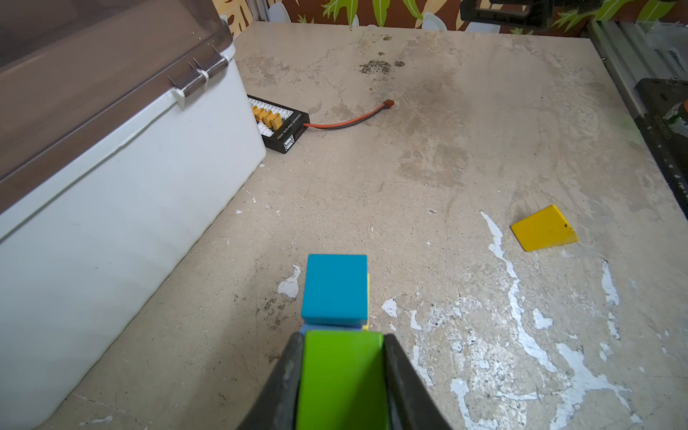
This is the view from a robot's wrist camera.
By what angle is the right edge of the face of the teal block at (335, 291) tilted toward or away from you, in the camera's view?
5° toward.
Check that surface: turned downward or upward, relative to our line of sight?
Up.
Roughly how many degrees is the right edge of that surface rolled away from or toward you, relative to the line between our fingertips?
4° toward.
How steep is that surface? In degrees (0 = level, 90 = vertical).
0°.
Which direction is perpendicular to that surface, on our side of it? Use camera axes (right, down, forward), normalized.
x=-0.06, y=-0.54, z=-0.84
